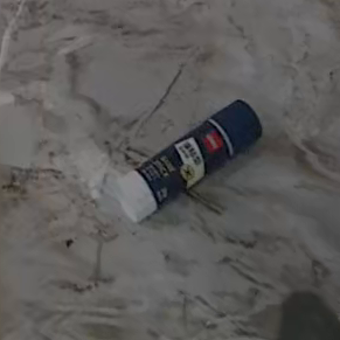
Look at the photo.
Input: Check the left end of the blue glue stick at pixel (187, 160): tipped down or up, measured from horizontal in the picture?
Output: Down.
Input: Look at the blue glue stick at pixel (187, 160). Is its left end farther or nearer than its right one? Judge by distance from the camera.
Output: Nearer.
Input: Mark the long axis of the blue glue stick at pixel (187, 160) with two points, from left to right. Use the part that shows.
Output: (119, 206) and (256, 115)
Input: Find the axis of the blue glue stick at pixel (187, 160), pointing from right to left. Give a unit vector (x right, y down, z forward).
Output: (-0.81, 0.51, -0.29)
